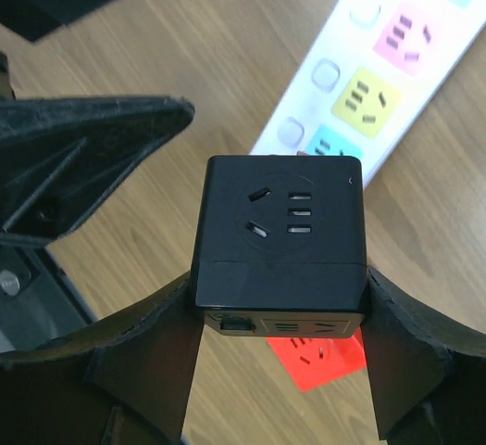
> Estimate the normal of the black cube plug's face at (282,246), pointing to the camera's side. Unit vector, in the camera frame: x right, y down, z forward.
x=-0.16, y=-0.40, z=-0.90
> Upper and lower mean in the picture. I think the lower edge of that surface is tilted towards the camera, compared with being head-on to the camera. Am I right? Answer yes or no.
yes
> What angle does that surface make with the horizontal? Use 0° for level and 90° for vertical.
40°
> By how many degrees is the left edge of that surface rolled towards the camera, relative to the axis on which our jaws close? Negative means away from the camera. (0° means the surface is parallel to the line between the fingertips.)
-1
